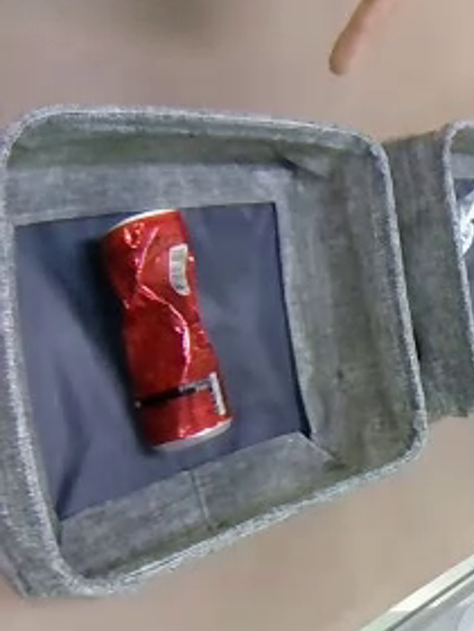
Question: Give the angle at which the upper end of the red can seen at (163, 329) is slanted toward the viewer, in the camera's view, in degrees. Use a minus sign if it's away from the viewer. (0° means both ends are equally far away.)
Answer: 0

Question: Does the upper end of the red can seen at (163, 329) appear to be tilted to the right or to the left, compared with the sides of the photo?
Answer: to the left

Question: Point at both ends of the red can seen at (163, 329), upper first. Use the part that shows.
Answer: (143, 213) and (189, 444)

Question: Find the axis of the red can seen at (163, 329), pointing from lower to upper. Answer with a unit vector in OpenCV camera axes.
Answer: [-0.23, -0.97, -0.01]

